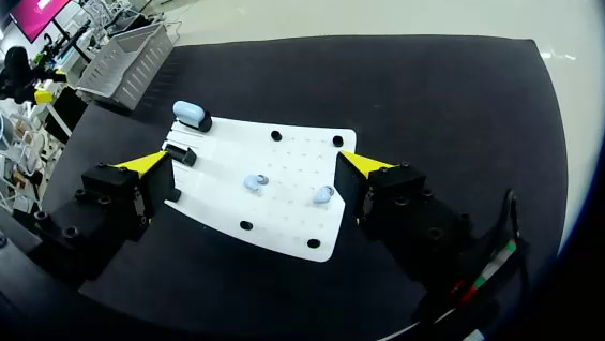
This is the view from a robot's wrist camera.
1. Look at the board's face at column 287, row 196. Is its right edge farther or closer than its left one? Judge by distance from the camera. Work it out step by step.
Normal (right, down, forward): [-0.21, -0.30, -0.93]
Result: Closer.
